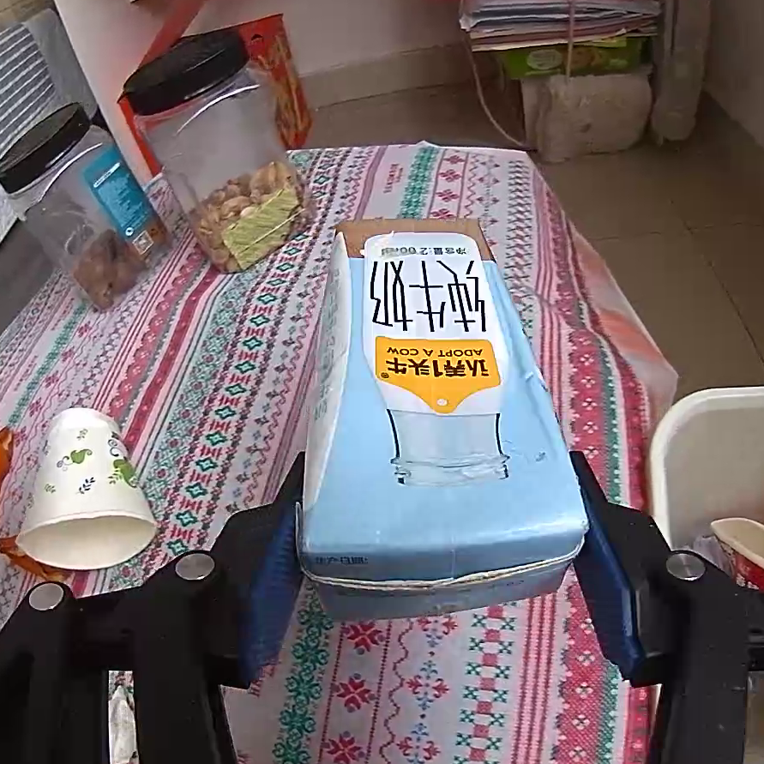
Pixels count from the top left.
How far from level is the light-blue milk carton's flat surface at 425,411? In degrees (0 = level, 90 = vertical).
16 deg.
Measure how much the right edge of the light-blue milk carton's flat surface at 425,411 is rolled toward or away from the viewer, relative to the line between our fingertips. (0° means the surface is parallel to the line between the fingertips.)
Away by 4 deg.
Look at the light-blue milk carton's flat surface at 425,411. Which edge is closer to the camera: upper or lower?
Lower.
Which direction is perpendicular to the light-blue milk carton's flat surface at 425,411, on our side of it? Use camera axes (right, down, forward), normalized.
[-0.02, -0.68, -0.74]
